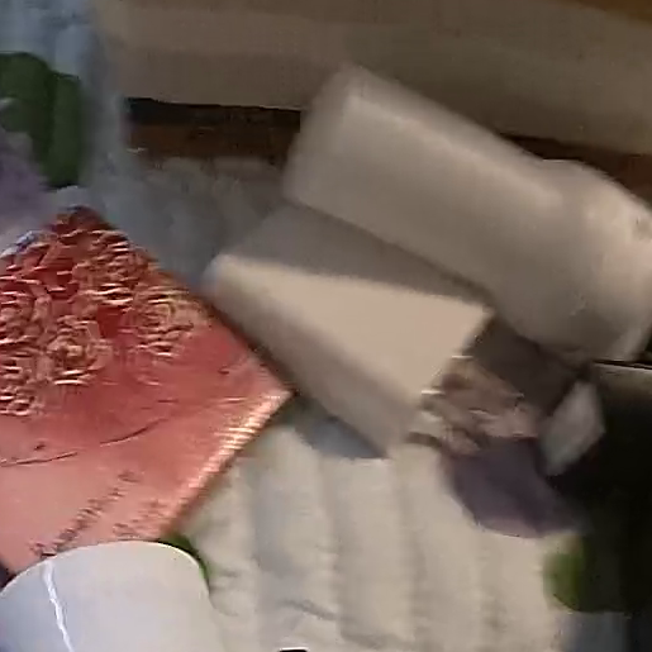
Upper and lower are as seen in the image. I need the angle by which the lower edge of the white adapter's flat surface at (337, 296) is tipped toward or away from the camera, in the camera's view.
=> toward by 24 degrees
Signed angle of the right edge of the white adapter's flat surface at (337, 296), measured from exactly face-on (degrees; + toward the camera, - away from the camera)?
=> -5
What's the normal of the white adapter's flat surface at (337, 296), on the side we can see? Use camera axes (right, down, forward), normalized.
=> x=0.06, y=-0.37, z=-0.93
